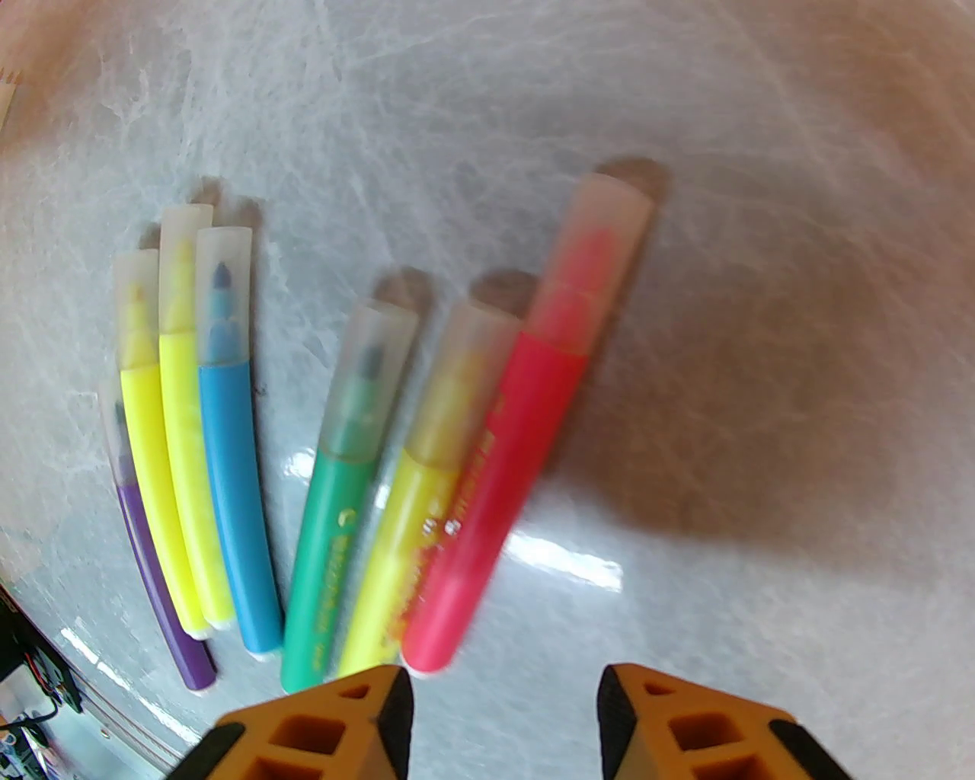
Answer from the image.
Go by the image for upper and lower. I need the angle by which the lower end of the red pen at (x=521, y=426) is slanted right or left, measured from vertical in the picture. Left by 23 deg.
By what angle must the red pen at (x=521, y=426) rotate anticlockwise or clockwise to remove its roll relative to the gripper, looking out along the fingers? Turn it anticlockwise by 22 deg.
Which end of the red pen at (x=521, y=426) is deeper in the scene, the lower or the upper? Lower.
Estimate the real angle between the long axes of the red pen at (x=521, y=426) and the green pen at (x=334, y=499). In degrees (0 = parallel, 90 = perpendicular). 3 deg.
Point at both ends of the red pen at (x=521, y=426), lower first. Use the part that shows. (x=416, y=671) and (x=620, y=180)
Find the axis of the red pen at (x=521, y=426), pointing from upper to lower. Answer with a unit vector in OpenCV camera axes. (-0.36, 0.91, 0.20)
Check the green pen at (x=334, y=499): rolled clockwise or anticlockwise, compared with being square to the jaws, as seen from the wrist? Clockwise.
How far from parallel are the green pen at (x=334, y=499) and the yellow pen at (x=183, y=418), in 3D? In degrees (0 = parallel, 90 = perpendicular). 16 deg.
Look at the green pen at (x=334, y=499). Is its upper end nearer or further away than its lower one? Nearer.
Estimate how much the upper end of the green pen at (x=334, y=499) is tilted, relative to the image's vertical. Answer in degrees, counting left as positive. -12
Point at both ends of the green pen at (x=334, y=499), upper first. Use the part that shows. (x=386, y=303) and (x=299, y=694)
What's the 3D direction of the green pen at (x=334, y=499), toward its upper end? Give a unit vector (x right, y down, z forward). (0.32, -0.92, -0.23)
